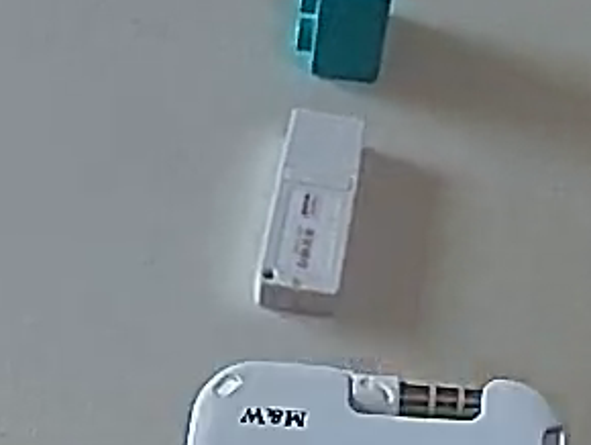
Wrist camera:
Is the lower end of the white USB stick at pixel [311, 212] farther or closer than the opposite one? Closer
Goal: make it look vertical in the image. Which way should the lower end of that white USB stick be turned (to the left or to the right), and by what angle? Turn it right by 11°
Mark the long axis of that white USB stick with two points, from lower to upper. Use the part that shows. [291, 312] and [330, 111]
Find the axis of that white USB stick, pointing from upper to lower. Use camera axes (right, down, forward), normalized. x=-0.16, y=0.76, z=-0.63
